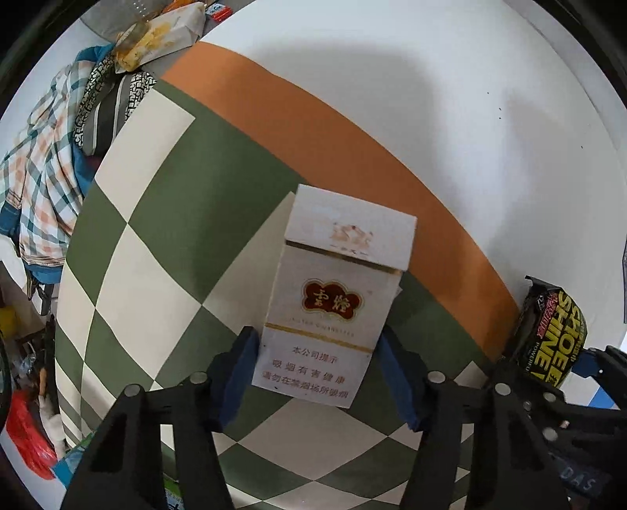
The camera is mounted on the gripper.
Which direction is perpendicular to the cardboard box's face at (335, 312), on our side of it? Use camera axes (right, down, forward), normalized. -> (-0.05, 0.07, -1.00)
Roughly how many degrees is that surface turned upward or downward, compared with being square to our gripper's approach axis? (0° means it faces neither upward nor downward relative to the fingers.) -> Upward by 8 degrees
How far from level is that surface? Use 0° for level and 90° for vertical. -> 1 degree
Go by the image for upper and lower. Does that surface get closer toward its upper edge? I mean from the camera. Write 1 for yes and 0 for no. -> 1
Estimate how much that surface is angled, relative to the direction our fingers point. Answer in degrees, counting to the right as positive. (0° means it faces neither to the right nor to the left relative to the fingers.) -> -3
